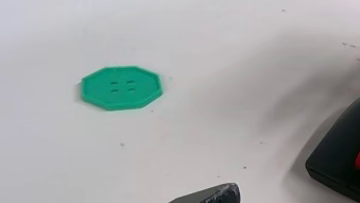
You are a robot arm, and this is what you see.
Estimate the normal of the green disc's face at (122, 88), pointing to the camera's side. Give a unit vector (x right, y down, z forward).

x=-0.02, y=-0.83, z=-0.56

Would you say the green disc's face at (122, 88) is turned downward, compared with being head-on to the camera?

Nope

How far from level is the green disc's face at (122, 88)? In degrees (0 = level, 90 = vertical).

1°

